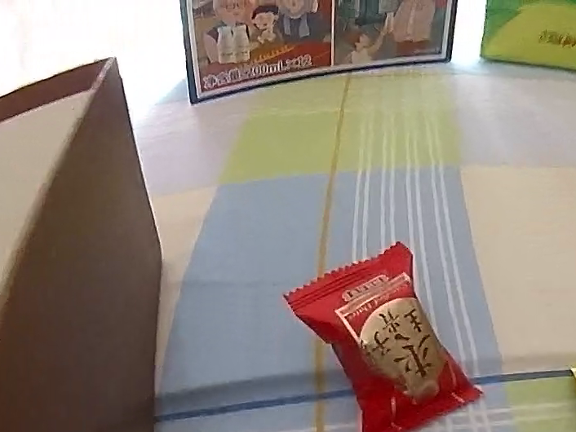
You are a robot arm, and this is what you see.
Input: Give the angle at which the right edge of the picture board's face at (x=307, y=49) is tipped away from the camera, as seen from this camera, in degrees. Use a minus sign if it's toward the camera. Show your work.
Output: Normal (right, down, forward): (0.20, 0.50, -0.84)
Result: 12
